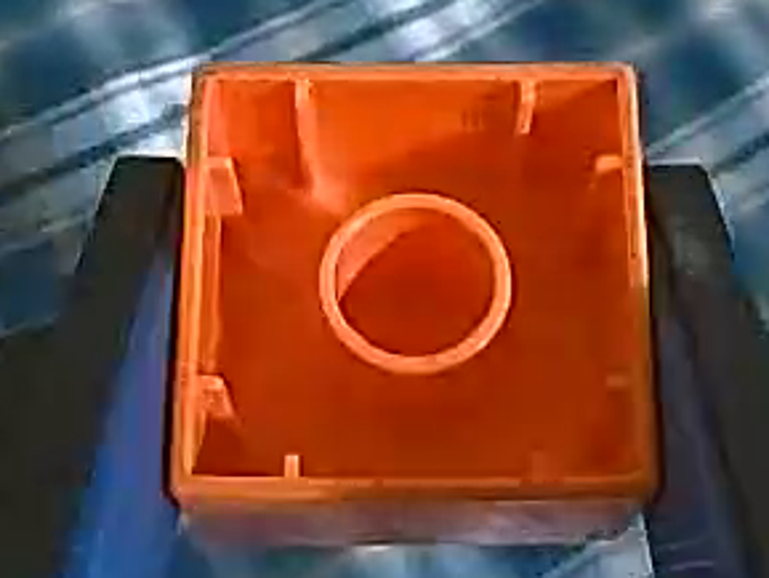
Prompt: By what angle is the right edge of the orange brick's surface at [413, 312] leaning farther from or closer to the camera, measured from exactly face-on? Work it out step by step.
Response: Normal (right, down, forward): [-0.01, -0.24, -0.97]
Result: 0°.

